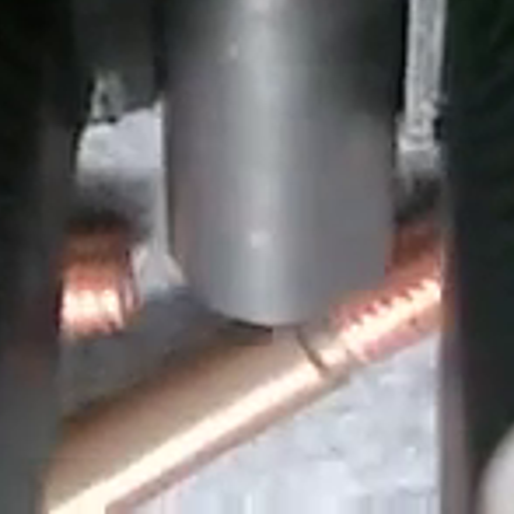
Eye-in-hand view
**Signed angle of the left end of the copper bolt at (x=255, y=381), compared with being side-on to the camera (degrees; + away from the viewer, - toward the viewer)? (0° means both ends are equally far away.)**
26

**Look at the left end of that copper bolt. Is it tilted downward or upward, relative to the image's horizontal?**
down

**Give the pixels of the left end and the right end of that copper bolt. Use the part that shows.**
(x=34, y=481) and (x=462, y=287)

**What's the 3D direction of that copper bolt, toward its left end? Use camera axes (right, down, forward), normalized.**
(-0.84, 0.36, 0.40)

